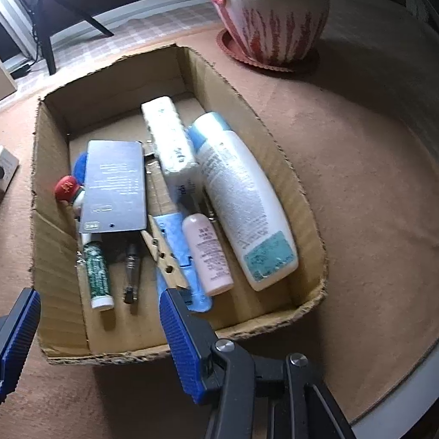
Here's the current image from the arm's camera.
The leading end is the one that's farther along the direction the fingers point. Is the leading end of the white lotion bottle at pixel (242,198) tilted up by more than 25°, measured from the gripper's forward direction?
yes
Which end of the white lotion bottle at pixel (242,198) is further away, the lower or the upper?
the upper end
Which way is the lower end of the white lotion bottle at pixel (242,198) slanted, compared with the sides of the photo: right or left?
right
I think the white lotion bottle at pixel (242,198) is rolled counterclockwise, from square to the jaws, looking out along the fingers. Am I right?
yes
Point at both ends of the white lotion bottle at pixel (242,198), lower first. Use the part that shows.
(276,283) and (198,117)
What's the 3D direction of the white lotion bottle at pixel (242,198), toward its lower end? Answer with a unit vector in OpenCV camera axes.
x=0.34, y=0.85, z=-0.40
